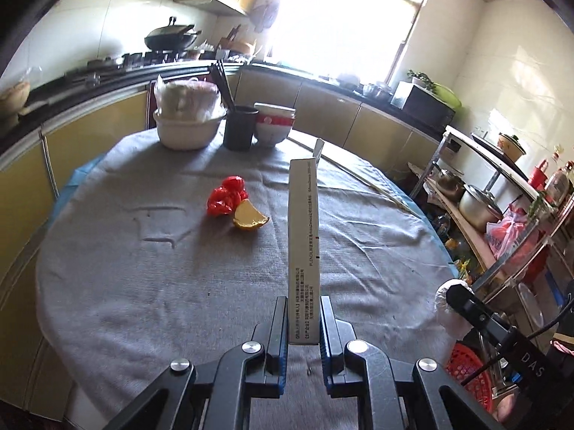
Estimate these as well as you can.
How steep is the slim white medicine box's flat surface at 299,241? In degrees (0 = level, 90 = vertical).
35 degrees.
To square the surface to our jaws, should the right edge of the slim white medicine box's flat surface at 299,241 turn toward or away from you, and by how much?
Turn it 7 degrees away from me.
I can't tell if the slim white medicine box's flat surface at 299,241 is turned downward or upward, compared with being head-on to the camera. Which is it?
Upward.
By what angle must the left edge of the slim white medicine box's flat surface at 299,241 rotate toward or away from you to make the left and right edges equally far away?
Turn it 7 degrees toward me.
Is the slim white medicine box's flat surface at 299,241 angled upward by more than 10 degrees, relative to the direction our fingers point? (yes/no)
Yes.
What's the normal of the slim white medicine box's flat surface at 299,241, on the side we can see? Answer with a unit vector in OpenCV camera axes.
(-0.16, -0.42, -0.89)
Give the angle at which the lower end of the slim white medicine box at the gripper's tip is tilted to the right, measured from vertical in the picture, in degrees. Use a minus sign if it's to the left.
1
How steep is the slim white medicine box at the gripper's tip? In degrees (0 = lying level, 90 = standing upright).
25 degrees.
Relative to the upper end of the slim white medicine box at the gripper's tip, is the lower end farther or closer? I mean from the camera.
Closer.
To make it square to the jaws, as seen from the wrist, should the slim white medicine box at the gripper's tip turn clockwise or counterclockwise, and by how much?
Turn it 1 degree clockwise.
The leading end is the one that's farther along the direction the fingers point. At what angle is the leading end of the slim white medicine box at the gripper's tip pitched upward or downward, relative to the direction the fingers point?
56 degrees upward.
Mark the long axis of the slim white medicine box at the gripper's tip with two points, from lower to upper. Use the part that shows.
305,345 and 302,138
